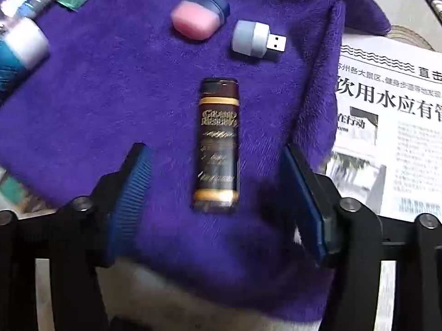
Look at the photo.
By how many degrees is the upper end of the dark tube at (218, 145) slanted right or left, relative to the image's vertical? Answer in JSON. {"direction": "right", "degrees": 3}
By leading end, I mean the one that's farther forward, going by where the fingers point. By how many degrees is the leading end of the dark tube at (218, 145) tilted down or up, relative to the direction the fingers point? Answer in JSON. {"direction": "up", "degrees": 40}
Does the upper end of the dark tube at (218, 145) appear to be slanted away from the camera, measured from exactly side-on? yep
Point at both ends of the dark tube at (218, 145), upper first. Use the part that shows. (221, 77) and (214, 212)
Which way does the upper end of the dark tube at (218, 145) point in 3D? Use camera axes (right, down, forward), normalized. x=0.04, y=-0.95, z=0.30
